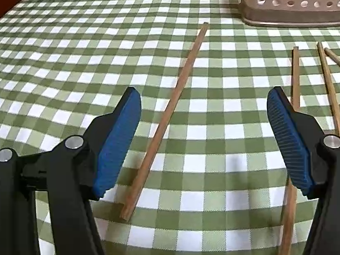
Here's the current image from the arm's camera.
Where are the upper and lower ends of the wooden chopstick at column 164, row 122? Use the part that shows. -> column 206, row 22 and column 122, row 219
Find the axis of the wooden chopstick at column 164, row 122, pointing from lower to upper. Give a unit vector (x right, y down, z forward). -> x=0.31, y=-0.78, z=0.54
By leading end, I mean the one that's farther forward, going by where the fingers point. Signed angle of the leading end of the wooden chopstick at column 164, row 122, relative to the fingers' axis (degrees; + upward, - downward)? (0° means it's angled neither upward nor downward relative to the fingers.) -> 16
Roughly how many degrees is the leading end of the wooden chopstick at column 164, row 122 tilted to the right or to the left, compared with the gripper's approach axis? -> 13° right
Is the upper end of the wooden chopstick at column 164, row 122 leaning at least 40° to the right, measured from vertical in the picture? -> no
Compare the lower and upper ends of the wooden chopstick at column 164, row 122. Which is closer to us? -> lower
